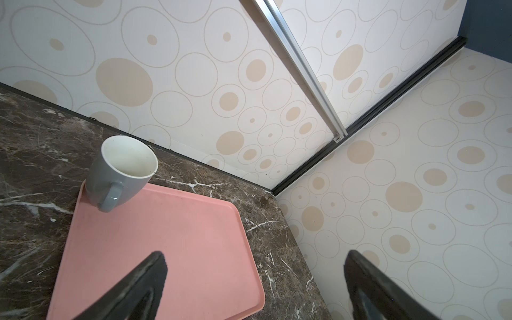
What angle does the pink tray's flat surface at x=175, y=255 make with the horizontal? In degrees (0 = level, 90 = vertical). 1 degree.
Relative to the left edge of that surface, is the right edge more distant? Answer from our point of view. Yes.
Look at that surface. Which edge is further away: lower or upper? Upper.
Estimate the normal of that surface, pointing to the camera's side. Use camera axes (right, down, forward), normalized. x=0.72, y=-0.62, z=-0.32
